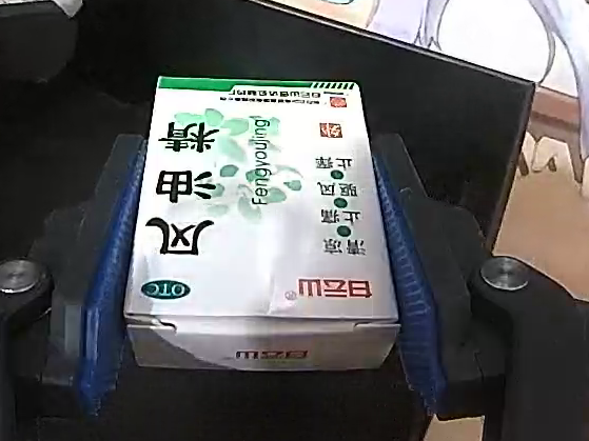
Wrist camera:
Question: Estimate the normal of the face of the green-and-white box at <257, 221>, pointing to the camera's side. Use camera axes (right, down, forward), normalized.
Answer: x=0.08, y=-0.58, z=-0.81

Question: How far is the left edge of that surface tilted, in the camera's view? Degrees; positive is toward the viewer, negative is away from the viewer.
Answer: 3

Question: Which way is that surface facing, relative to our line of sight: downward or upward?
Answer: up

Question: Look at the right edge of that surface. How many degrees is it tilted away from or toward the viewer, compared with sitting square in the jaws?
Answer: away by 2 degrees

